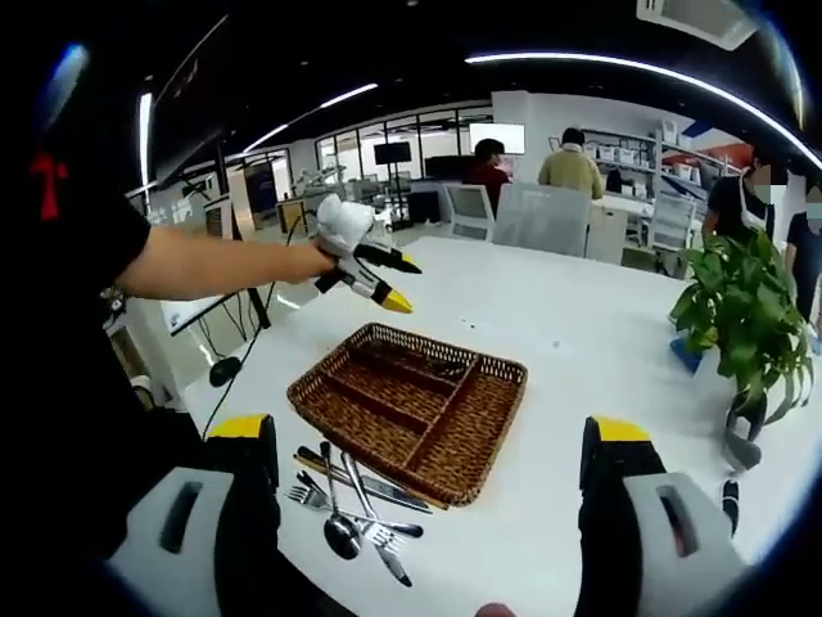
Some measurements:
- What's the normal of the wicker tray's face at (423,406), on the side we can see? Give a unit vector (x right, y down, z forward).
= (-0.11, -0.84, -0.53)
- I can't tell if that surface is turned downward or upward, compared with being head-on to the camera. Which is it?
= Up.
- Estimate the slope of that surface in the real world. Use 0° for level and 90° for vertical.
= 1 degree.
